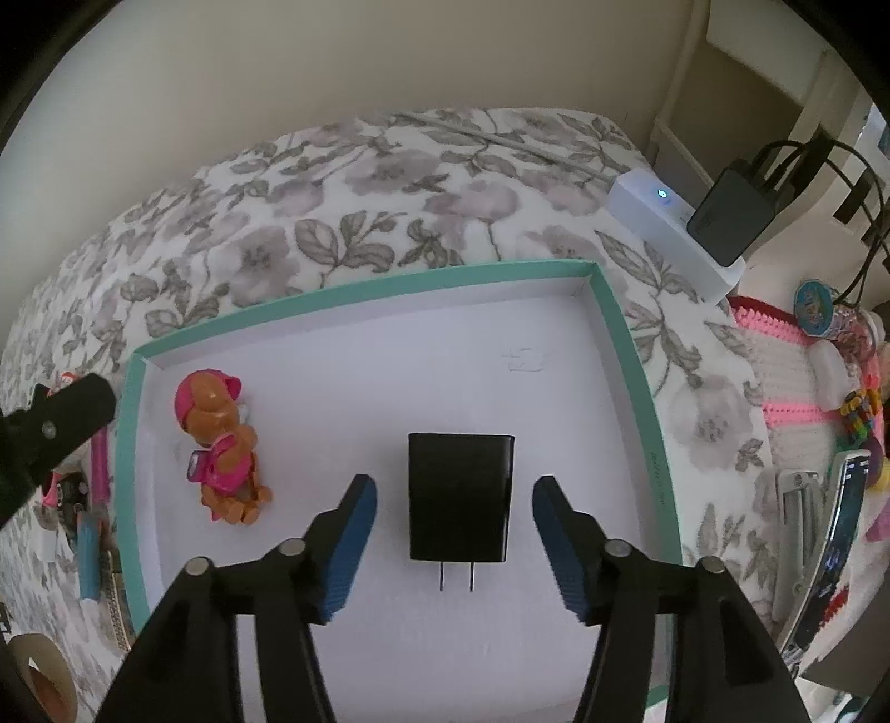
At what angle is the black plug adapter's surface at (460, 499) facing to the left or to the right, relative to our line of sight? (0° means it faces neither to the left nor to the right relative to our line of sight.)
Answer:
0 deg
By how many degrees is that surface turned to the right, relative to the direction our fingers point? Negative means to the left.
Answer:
-2
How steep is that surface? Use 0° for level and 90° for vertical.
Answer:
7 deg
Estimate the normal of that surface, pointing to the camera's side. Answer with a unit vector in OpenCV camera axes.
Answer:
x=-0.04, y=-0.28, z=-0.96
